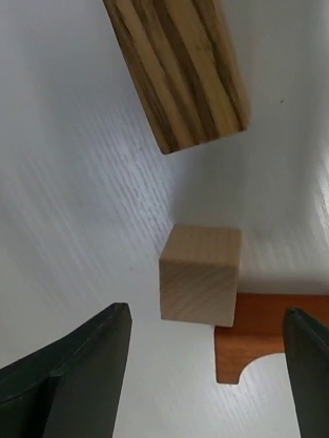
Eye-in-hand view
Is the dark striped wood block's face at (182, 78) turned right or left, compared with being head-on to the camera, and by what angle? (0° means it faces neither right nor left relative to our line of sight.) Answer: 8° left
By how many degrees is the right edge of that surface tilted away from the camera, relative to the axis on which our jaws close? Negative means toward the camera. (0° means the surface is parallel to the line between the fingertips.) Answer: -5
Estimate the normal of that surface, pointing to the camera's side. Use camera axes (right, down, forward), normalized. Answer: x=-0.18, y=0.43, z=-0.89
